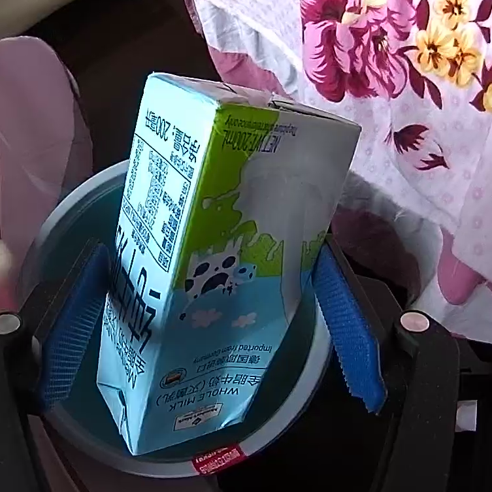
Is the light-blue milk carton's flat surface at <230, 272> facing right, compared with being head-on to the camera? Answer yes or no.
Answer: Yes.
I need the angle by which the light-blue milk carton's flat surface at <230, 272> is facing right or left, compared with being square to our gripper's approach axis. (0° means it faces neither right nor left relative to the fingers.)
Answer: Right by 23 degrees.
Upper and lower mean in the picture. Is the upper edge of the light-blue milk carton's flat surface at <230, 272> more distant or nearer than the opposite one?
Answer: Nearer.
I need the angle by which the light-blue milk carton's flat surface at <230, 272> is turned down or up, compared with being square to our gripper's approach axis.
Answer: Down by 2 degrees.
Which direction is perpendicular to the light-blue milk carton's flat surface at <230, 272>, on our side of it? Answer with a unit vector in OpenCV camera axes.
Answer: x=0.46, y=0.47, z=-0.75
